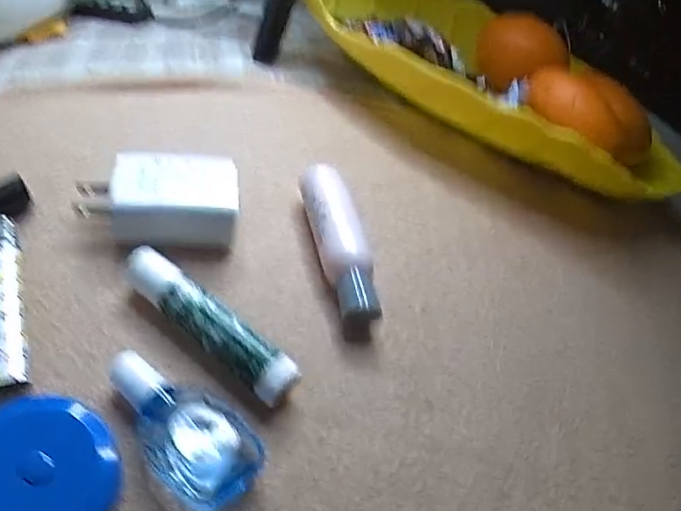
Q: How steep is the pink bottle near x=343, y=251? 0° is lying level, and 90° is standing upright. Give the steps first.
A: Ends: upper x=316, y=164; lower x=365, y=340
Axis, lower to upper (right, down, forward): (-0.19, -0.82, 0.54)
Up: (0.26, -0.66, -0.70)
Result: 6°
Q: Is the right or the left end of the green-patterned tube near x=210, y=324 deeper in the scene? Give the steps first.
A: Ends: right x=290, y=395; left x=127, y=257
Axis, left to right (right, down, forward): (0.76, 0.59, -0.28)
Result: the left end
